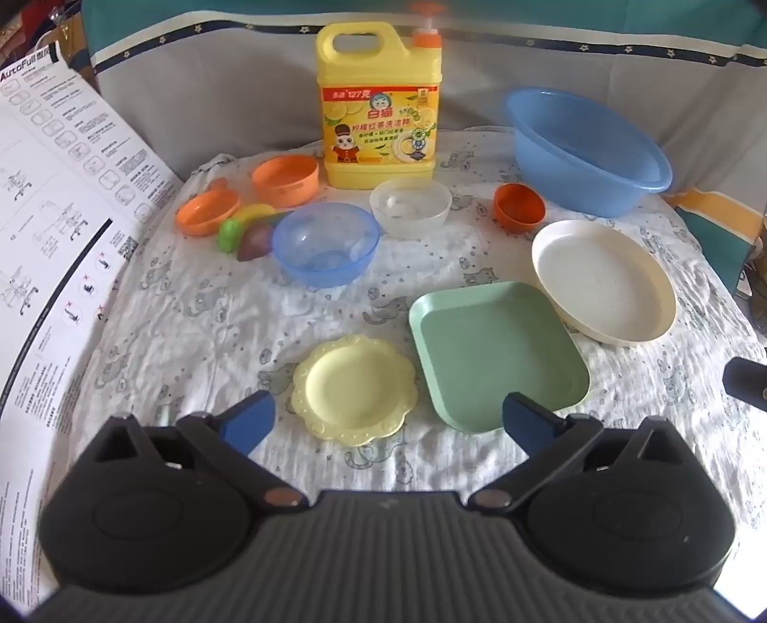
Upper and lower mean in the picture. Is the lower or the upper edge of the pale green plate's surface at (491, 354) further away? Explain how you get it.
Normal (right, down, forward): [-0.03, -0.63, -0.78]
Result: upper
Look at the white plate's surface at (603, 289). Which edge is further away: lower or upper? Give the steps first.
Normal (right, down, forward): [-0.04, -0.63, -0.78]
Result: upper
